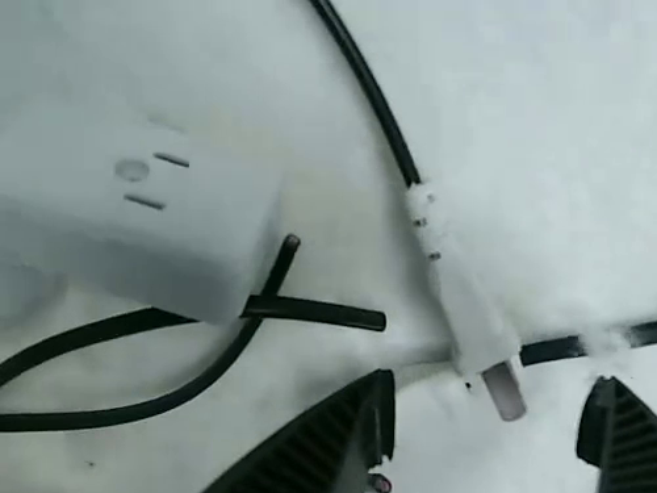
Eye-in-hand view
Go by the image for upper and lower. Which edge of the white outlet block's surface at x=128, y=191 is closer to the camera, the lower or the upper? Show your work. Normal (right, down, forward): (0.21, -0.68, -0.70)
Result: The lower edge.
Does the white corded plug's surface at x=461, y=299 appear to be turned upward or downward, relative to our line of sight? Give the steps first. Normal (right, down, forward): (-0.19, 0.40, -0.90)
Result: Downward.
